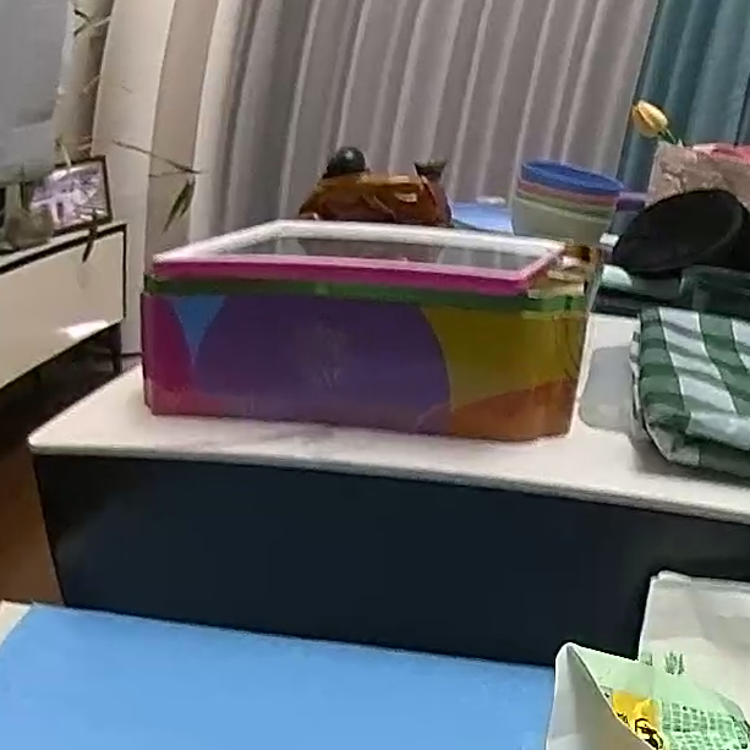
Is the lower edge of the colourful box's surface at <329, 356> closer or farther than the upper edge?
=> farther
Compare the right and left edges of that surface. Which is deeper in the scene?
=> the left edge
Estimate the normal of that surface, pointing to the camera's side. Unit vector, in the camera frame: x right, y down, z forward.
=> x=-0.31, y=0.30, z=-0.90
